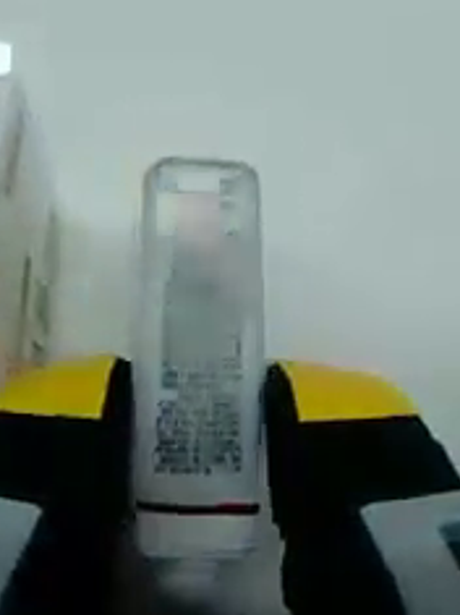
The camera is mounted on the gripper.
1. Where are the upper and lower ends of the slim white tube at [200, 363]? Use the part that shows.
[207, 158] and [190, 563]
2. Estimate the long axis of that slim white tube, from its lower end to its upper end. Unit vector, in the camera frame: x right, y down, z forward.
[0.01, -0.96, 0.27]
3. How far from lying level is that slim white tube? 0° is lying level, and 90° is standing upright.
1 degree.
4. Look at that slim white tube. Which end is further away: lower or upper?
Upper.
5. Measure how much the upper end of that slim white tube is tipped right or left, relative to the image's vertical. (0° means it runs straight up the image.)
Right by 2 degrees.
